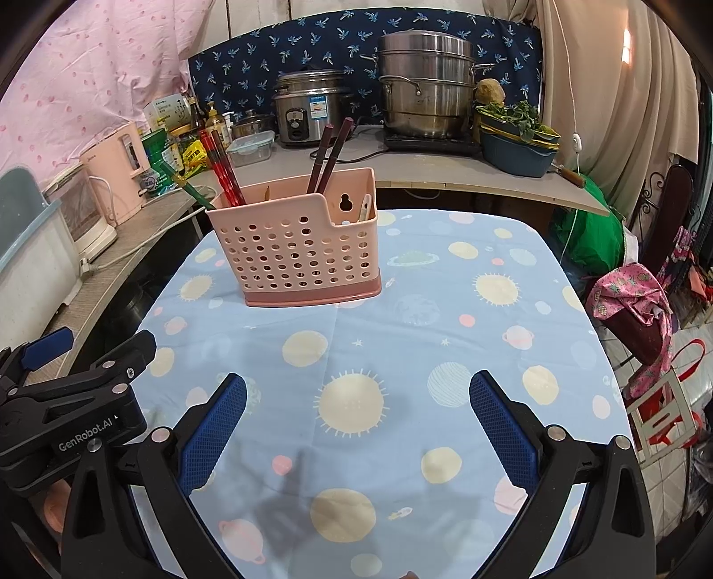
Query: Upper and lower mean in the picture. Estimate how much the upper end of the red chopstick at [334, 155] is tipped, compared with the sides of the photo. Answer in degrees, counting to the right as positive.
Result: 22
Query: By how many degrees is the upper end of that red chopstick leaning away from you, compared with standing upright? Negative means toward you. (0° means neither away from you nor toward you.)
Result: -5
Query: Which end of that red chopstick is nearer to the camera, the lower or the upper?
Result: upper
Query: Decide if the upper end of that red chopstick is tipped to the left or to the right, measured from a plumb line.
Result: right
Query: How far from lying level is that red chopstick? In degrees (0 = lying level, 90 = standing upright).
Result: 63 degrees
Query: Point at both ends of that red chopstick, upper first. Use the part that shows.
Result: [350, 117] and [319, 193]
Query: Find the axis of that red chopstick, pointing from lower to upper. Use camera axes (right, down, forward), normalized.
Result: (0.38, -0.65, -0.66)
